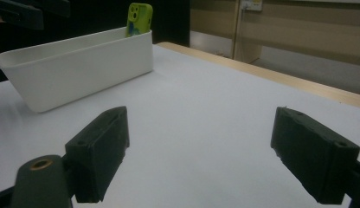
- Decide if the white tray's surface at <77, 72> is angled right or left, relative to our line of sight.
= right
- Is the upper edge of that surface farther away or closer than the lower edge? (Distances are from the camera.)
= closer
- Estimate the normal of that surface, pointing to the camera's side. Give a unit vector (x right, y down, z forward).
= x=0.65, y=0.43, z=-0.63
